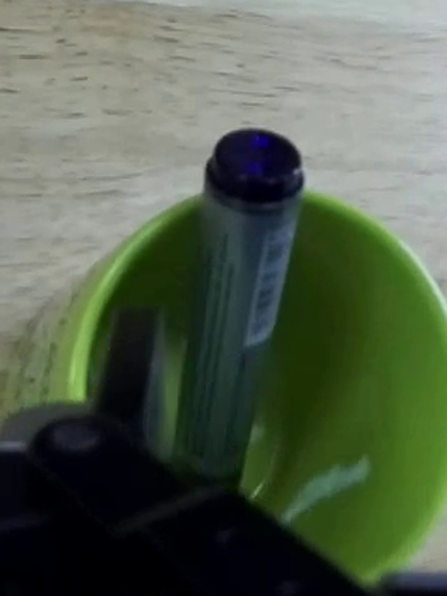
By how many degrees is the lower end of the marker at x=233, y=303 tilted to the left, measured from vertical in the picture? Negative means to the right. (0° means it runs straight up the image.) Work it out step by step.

Ends: lower x=201, y=479; upper x=265, y=131
Result: 10

